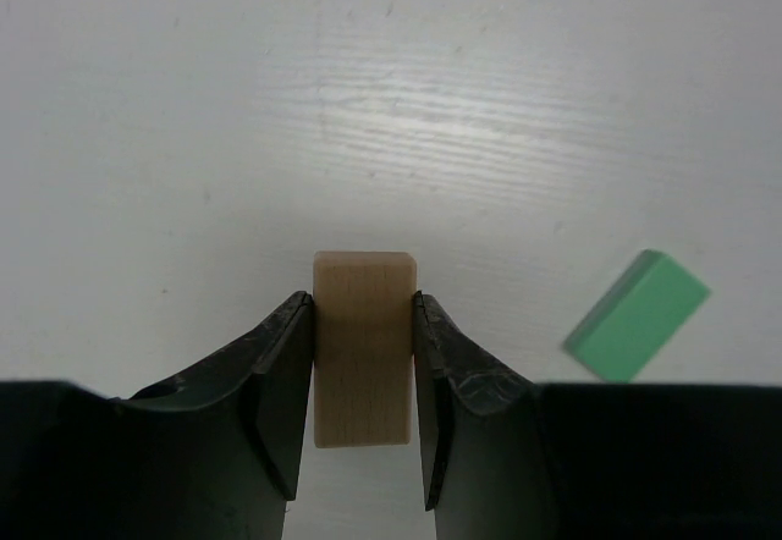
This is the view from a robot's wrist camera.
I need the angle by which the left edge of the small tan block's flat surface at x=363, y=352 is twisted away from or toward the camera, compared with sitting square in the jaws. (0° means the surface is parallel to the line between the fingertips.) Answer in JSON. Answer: {"direction": "toward", "degrees": 4}
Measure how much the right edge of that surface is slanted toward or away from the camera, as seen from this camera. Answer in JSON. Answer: {"direction": "away", "degrees": 2}
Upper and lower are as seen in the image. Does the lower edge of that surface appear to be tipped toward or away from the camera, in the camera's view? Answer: away
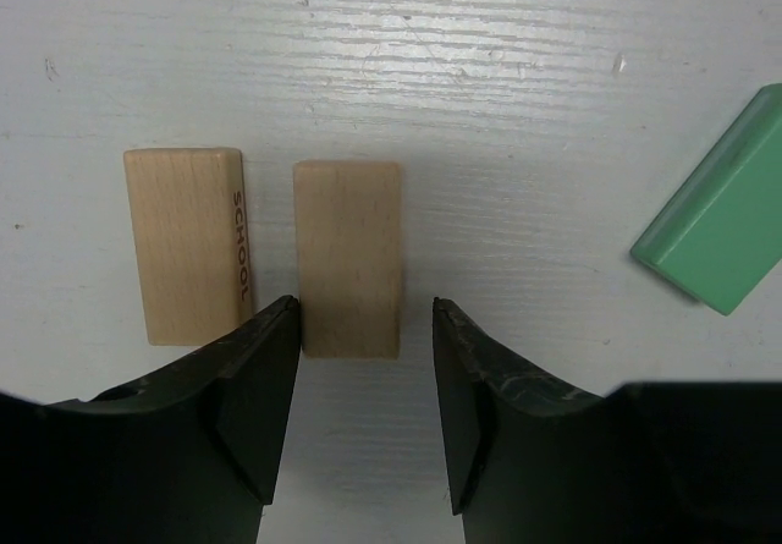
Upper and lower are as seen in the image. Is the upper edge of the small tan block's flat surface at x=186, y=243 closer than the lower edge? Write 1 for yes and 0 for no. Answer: 1
